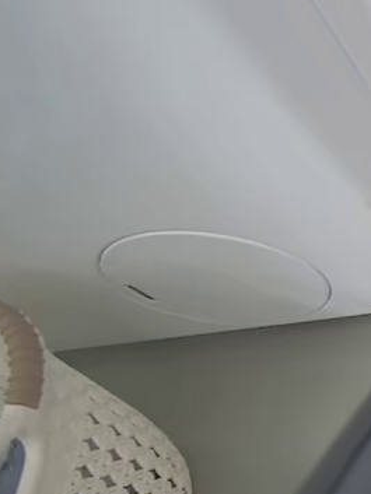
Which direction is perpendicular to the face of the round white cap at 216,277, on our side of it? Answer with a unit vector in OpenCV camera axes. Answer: (-0.24, 0.87, -0.44)
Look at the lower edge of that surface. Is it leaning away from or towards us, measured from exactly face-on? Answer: away
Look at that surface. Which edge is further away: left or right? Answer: left
